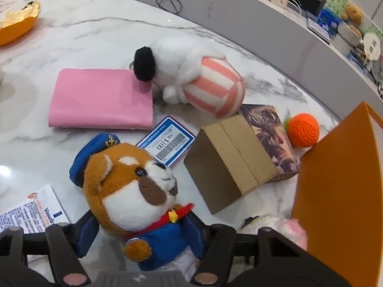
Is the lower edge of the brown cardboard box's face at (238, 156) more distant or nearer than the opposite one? nearer
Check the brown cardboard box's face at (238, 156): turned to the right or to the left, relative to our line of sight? to the right
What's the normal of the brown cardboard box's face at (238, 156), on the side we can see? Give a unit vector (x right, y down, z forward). (0.25, -0.50, -0.83)
